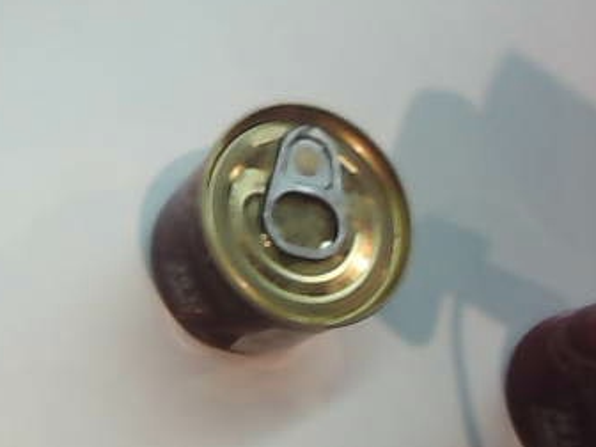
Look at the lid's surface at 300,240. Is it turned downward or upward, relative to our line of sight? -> up
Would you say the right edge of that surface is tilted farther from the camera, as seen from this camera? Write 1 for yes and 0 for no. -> 1
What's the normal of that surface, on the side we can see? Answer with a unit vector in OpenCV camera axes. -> x=0.44, y=-0.34, z=-0.83
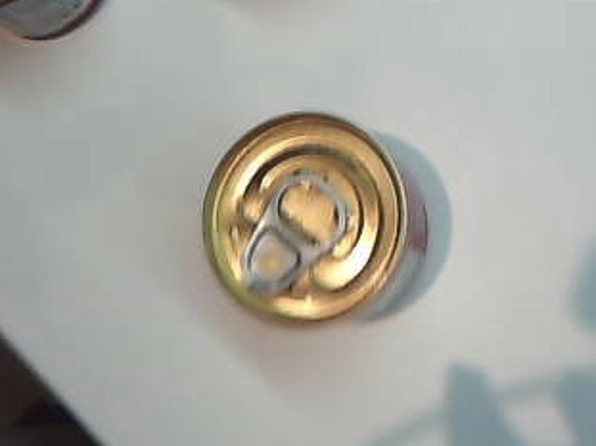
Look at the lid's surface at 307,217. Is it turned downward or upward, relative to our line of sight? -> up
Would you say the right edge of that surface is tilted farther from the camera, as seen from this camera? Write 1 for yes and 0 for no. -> 0
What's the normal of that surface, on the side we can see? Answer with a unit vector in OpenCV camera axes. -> x=-0.27, y=-0.16, z=-0.95
